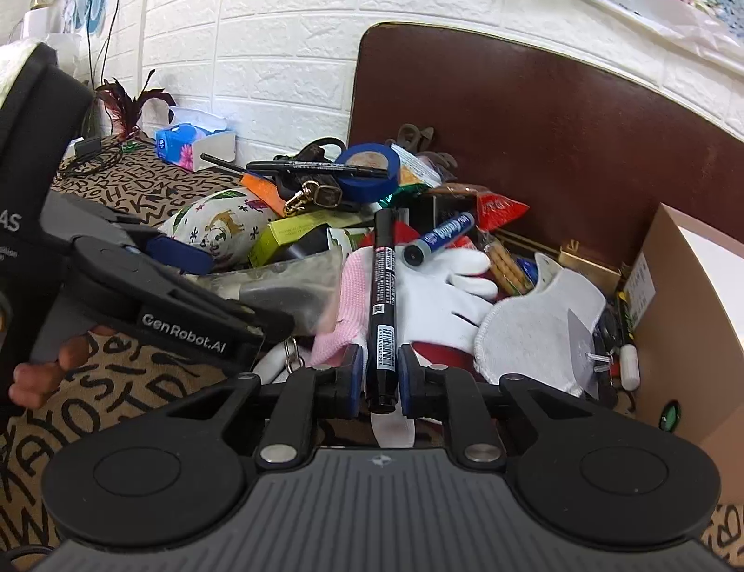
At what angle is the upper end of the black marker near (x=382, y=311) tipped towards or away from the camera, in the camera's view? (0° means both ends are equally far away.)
away from the camera by 49 degrees
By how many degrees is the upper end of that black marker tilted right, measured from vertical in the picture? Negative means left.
1
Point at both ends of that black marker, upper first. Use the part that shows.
(x=385, y=208) and (x=380, y=413)
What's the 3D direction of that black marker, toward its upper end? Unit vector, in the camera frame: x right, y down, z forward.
(0.04, -0.66, 0.75)
